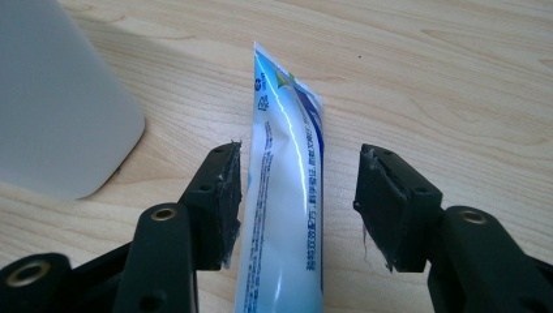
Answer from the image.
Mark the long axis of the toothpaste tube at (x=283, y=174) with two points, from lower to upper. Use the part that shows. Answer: (x=284, y=312) and (x=282, y=43)
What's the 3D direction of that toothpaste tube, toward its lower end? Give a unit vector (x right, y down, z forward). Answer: x=0.00, y=0.93, z=-0.36
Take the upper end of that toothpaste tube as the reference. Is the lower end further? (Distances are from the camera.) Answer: No.
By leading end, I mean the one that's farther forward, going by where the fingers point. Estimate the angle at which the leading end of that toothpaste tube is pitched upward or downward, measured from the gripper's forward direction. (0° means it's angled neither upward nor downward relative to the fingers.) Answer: Upward by 52 deg.
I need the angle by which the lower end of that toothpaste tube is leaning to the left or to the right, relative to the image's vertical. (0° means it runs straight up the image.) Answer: 0 deg.
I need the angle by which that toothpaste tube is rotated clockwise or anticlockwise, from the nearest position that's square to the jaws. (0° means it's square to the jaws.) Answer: 0 deg.
